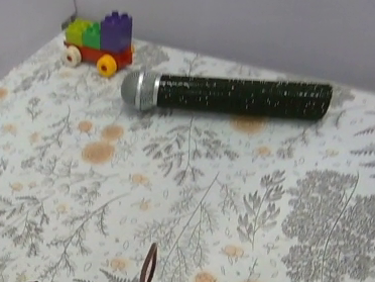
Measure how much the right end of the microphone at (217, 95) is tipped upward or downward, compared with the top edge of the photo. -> Downward by 4 degrees
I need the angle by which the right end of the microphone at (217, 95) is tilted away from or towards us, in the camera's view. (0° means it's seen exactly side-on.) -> Away from us by 4 degrees
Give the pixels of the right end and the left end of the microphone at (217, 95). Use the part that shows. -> (329, 103) and (121, 88)
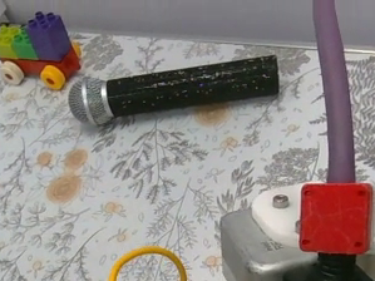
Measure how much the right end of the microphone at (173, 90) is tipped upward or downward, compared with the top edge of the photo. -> Upward by 9 degrees
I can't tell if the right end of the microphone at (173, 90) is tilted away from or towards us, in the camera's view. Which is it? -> Towards us
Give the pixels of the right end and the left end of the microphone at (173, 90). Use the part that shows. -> (277, 74) and (69, 108)
